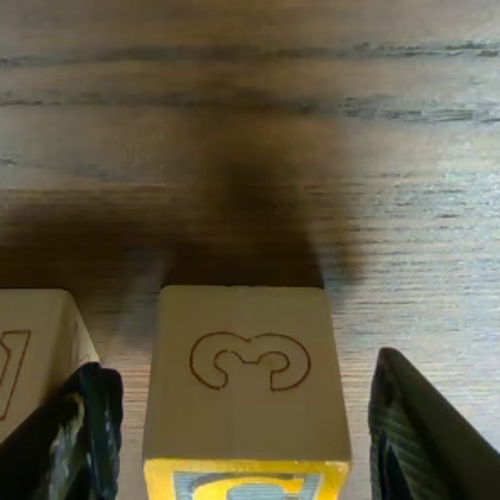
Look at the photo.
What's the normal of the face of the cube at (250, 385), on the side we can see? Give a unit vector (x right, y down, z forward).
(0.05, -0.64, -0.77)
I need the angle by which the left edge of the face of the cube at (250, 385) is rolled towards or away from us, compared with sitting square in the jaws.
Towards us by 1°
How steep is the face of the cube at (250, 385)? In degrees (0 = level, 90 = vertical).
89°
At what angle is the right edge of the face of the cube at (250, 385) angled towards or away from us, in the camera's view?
Away from us by 4°
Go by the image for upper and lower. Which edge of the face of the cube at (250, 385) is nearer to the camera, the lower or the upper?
The lower edge
